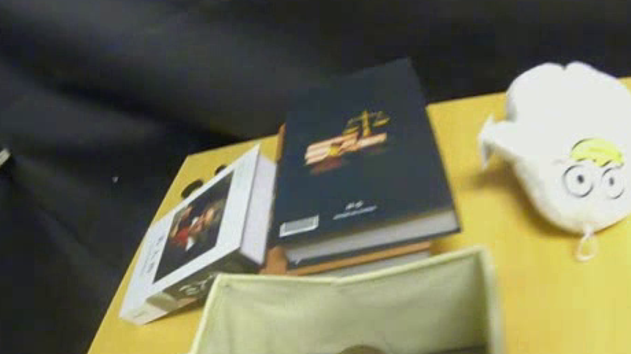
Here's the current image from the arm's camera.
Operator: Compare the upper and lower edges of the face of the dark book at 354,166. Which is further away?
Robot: Upper.
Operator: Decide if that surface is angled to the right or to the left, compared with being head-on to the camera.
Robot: Left.
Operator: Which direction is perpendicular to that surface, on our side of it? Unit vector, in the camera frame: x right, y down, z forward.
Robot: x=-0.43, y=-0.65, z=-0.62
